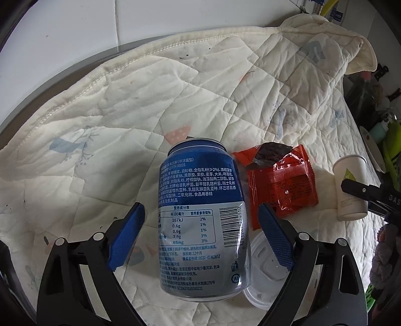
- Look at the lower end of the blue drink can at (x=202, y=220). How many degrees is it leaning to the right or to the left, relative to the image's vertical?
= to the right by 3 degrees
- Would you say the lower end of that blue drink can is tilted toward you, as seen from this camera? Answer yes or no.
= yes
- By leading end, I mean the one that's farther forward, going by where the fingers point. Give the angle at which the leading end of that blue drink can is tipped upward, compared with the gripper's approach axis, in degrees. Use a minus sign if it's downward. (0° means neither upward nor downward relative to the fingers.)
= 45
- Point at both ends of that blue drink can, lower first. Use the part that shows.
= (x=206, y=301) and (x=198, y=137)
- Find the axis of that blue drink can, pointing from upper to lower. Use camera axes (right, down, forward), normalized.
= (0.04, 0.87, -0.50)
